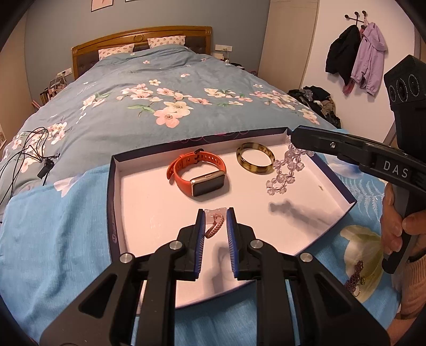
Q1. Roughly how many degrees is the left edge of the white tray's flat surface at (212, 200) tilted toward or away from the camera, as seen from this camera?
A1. 6 deg toward

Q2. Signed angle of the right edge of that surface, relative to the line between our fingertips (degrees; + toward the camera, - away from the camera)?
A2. -5

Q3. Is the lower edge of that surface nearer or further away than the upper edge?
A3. Nearer

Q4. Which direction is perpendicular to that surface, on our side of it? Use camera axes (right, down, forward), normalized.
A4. [0.09, -0.67, -0.74]

